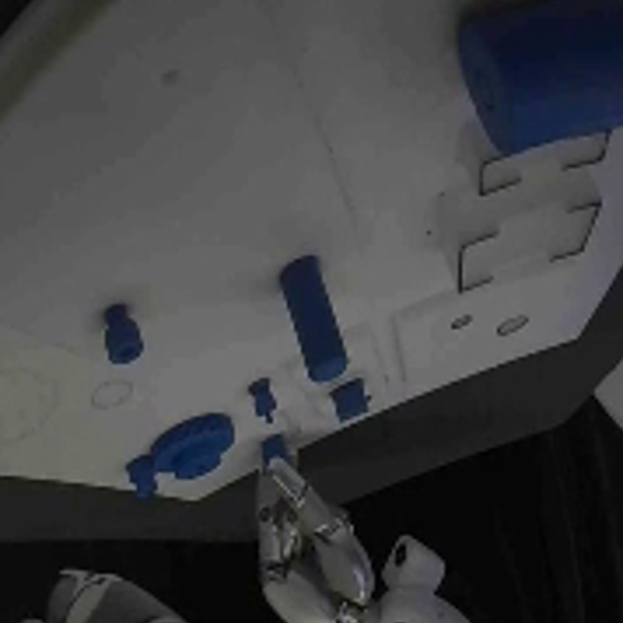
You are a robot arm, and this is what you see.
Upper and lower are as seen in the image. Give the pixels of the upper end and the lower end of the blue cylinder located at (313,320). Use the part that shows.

(294,260) and (331,379)

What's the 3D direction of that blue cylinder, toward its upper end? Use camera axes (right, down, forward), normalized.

(-0.32, -0.85, 0.41)

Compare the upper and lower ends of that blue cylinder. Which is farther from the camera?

Upper.

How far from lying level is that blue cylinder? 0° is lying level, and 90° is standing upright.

89°.

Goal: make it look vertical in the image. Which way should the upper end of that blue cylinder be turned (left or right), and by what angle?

Turn it right by 18°.

